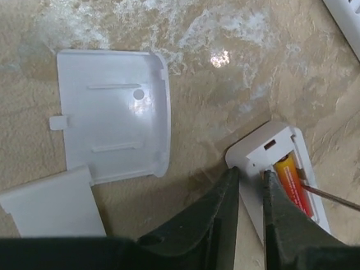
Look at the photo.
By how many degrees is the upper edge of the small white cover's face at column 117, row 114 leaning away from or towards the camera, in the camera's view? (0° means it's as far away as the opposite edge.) towards by 10°
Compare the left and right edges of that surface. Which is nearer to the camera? left
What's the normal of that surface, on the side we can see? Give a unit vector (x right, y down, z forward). [0.35, 0.22, -0.91]
